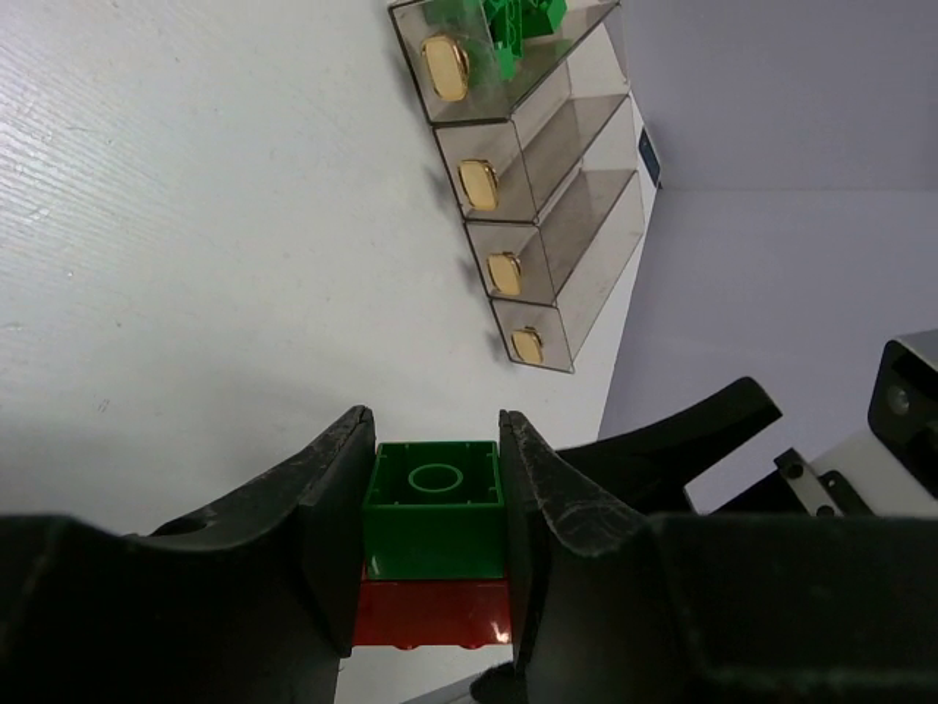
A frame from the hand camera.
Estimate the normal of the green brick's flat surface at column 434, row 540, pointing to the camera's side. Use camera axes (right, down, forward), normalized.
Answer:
(0.01, 0.24, -0.97)
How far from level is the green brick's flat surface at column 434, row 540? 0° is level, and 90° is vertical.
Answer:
55°
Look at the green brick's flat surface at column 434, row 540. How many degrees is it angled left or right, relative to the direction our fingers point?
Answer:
0°
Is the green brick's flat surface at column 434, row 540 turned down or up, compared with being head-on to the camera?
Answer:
down
